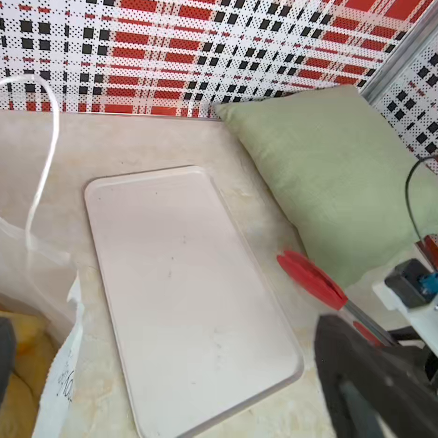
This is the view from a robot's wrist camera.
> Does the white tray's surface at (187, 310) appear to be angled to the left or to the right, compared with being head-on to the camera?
Right.
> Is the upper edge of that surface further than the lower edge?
Yes.
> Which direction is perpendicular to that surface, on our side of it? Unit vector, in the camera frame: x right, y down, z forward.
[0.38, -0.53, -0.76]
